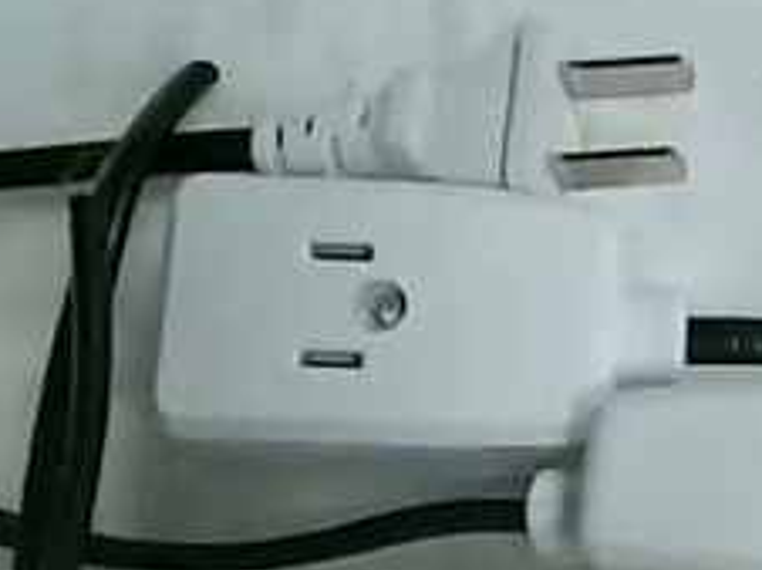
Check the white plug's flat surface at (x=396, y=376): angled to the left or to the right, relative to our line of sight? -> To the left
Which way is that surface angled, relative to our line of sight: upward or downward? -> Upward
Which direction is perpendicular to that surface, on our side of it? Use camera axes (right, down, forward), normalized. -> [-0.29, -0.39, -0.88]
